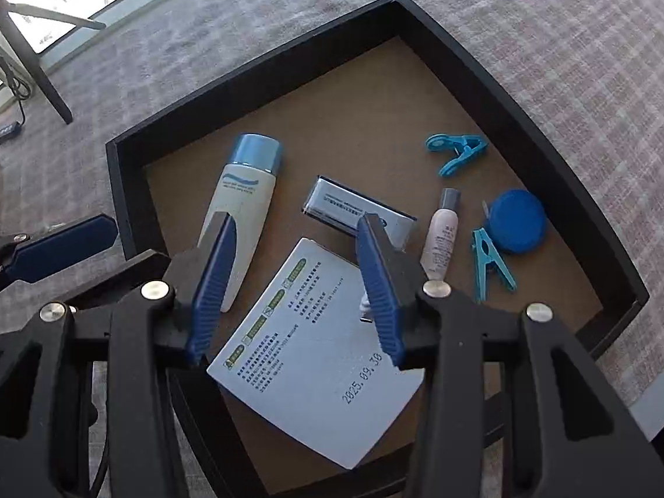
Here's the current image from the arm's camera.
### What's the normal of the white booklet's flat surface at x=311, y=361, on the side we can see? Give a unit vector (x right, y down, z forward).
(-0.12, -0.20, -0.97)

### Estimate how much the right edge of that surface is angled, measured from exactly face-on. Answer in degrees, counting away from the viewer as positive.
-10

